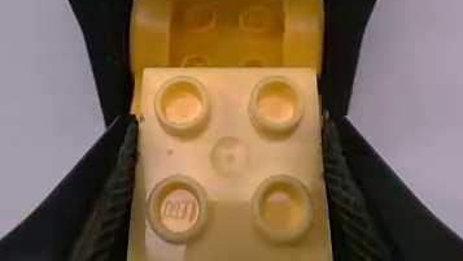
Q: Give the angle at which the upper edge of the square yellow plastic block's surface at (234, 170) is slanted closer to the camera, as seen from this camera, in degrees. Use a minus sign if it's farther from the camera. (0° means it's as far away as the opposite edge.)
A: -8
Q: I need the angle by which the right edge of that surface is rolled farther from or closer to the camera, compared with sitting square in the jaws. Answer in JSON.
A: {"direction": "none", "degrees": 0}
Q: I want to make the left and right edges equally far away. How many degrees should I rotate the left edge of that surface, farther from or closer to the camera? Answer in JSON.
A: {"turn": "closer", "degrees": 1}
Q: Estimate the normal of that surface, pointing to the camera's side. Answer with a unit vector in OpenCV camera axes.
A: (-0.02, -0.20, -0.98)
